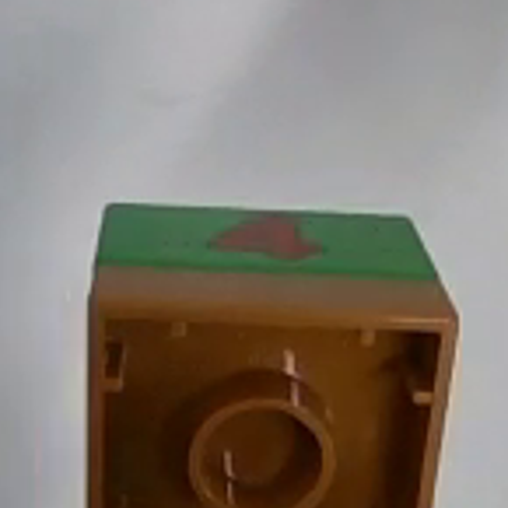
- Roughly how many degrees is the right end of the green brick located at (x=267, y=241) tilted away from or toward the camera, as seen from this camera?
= away from the camera by 5°
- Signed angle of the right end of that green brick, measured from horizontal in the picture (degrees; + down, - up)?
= 4
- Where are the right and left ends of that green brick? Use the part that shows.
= (x=438, y=253) and (x=97, y=231)
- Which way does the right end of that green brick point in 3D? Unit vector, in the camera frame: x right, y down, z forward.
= x=0.99, y=0.06, z=0.08
